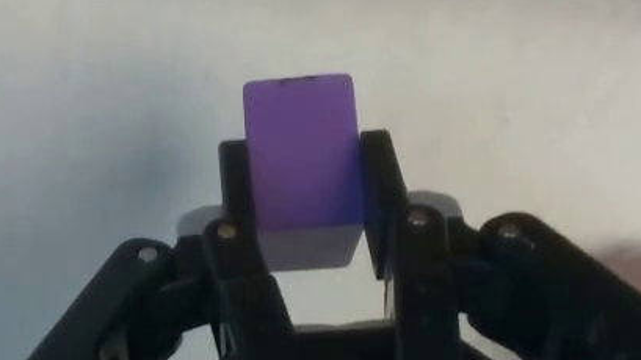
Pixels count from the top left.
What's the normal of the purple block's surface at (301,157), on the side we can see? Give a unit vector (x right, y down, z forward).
(0.06, -0.40, -0.92)

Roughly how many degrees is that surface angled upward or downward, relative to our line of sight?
25 degrees up.

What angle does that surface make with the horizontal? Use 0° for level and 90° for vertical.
42 degrees.

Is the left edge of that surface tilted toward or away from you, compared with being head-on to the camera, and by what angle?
2 degrees toward.

